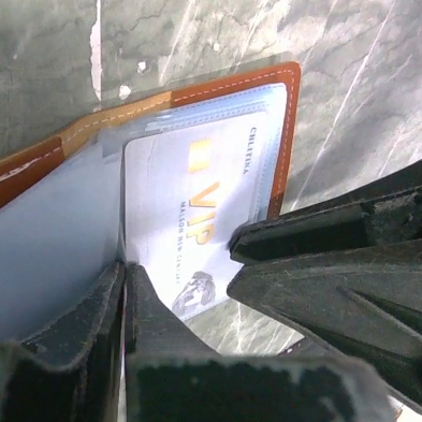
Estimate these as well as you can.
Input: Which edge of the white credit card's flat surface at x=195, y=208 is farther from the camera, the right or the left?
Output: the right edge
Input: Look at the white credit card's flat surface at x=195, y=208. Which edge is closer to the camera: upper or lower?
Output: the upper edge
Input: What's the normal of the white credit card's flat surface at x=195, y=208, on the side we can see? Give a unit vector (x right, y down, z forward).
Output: x=0.61, y=0.47, z=-0.64
